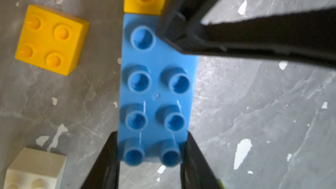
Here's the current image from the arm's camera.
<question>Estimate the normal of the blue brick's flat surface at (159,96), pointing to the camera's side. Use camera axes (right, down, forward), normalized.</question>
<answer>[0.13, 0.42, -0.90]</answer>
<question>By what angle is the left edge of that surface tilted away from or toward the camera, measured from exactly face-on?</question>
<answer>toward the camera by 6 degrees</answer>
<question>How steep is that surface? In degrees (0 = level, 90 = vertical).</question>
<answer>4 degrees</answer>
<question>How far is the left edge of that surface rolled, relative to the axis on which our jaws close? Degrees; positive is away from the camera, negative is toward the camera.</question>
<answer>-1</answer>
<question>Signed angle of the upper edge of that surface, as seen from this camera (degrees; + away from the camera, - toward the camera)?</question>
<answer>-26</answer>
